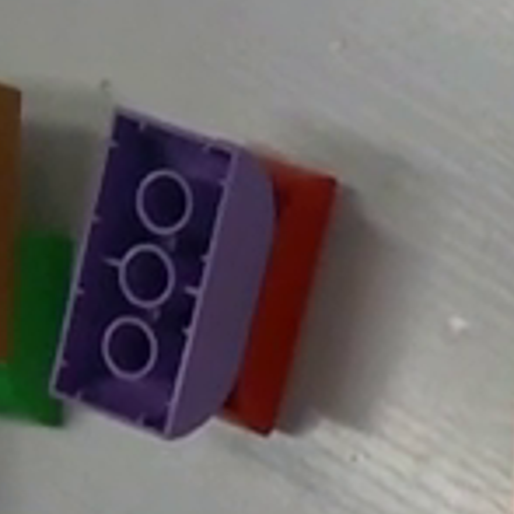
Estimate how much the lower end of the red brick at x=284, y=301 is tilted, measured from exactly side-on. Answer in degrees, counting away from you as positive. 2
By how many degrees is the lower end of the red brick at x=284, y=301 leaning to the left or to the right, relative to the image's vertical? left by 14°
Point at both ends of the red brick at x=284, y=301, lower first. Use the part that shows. x=252, y=430 and x=316, y=170
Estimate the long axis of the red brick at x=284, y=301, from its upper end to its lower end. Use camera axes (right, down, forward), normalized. x=-0.26, y=0.97, z=0.02
